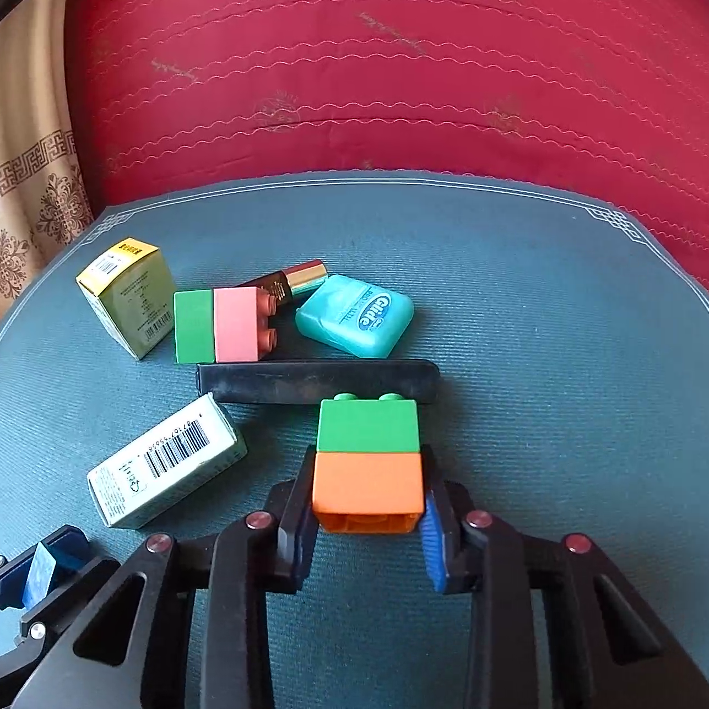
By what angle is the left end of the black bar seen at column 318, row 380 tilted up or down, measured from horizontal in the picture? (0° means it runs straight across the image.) 3° down.
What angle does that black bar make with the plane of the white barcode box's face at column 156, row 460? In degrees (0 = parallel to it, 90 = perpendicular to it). 11°.
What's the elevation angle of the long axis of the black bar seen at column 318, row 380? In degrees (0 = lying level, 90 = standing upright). 3°.
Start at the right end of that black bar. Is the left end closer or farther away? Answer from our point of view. Farther away.
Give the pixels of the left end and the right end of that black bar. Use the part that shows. column 196, row 386 and column 440, row 373
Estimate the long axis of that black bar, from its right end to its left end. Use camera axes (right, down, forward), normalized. [-0.99, 0.06, 0.09]
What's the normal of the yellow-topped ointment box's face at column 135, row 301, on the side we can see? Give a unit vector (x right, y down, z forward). [0.85, 0.40, -0.36]
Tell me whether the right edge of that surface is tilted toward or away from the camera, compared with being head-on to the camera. Away.
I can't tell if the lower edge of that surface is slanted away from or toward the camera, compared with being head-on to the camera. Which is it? Away.
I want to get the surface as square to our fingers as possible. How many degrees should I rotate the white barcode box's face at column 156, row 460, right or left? Turn it 9° left.
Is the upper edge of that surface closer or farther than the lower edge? Farther.
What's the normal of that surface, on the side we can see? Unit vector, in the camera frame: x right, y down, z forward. [0.09, -0.51, -0.85]
